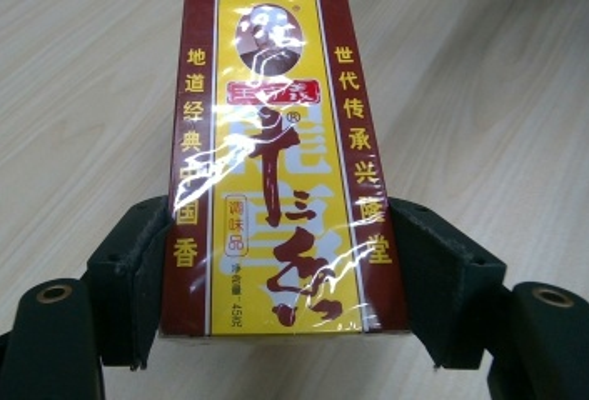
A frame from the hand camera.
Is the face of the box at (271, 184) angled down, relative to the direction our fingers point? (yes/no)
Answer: No.
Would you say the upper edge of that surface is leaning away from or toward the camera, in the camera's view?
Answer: Away from the camera.
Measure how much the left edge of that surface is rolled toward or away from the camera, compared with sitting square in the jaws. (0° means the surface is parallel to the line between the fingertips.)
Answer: 1° away from the camera.
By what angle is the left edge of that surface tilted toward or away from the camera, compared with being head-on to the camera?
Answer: 3° toward the camera.
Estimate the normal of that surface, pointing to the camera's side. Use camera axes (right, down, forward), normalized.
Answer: [0.11, -0.41, -0.91]
